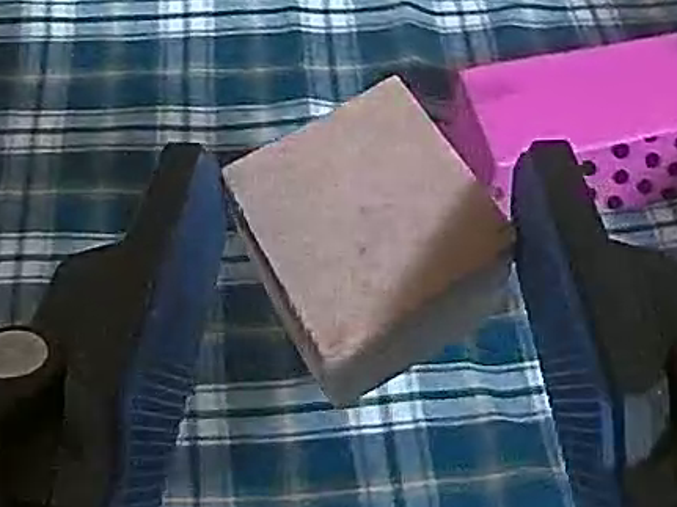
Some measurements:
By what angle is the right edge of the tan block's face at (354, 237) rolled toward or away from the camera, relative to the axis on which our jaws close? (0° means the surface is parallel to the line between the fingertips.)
toward the camera by 2°
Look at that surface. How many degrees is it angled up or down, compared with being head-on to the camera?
up by 23°
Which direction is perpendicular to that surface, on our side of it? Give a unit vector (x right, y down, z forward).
(-0.05, -0.38, -0.92)
